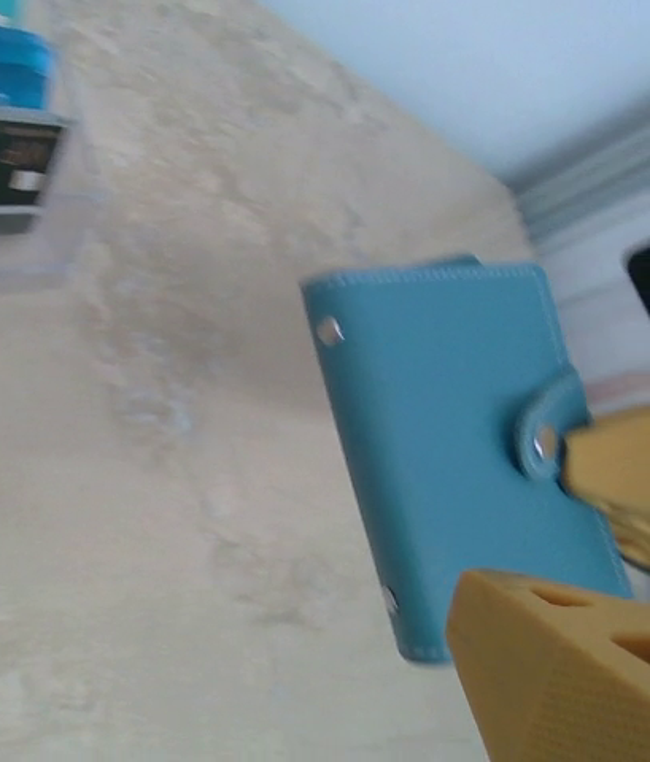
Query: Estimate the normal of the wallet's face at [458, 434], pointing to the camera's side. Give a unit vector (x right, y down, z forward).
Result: x=0.52, y=-0.16, z=-0.84
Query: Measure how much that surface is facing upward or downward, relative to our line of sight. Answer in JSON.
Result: {"direction": "up", "degrees": 7}
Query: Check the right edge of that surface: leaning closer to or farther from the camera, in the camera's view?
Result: farther
